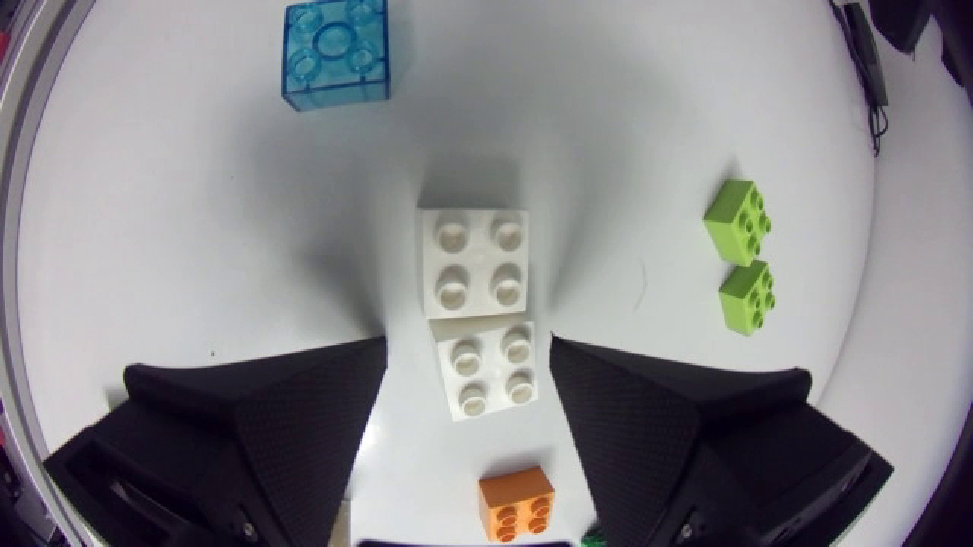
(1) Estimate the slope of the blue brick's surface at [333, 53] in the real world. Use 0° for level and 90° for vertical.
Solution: 2°
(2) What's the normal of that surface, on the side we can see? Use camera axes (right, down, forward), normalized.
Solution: [0.27, 0.26, -0.93]
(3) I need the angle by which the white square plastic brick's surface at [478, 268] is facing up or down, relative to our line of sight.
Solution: Down by 11°
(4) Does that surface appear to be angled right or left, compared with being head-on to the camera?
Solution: Right
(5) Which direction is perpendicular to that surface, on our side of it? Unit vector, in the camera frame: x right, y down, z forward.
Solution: [0.25, 0.20, -0.95]
